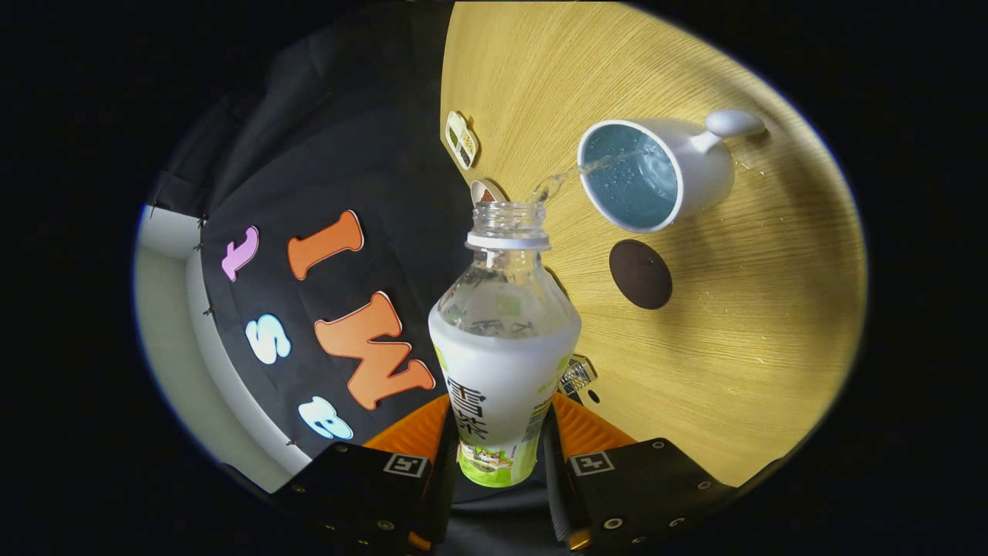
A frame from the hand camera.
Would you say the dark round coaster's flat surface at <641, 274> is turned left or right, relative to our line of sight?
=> Left.
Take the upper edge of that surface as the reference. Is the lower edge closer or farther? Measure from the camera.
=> Farther.
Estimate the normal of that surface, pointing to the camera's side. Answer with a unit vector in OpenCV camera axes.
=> (-0.88, 0.42, -0.24)
